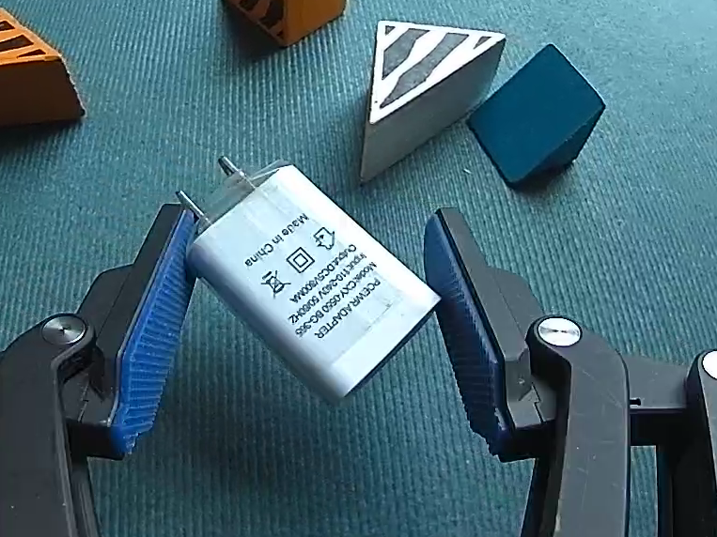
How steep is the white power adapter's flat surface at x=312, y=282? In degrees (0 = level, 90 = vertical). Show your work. Normal (right, down, forward): (0.05, -0.29, -0.96)
Up: (0.08, -0.39, -0.92)
Result: 7 degrees
